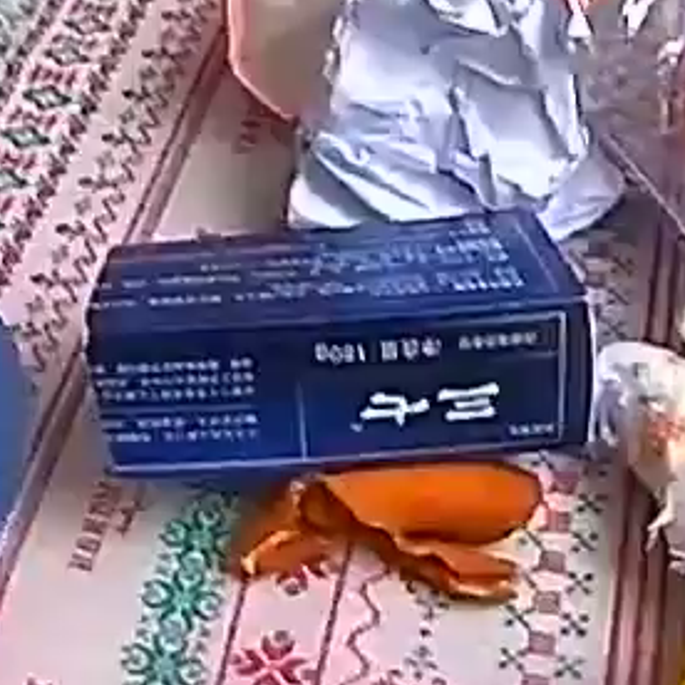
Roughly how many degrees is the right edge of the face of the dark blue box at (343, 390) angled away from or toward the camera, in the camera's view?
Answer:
away from the camera by 5°
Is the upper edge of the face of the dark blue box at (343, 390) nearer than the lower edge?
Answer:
yes
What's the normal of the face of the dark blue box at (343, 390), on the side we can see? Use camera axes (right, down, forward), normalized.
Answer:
[0.07, 0.46, -0.89]
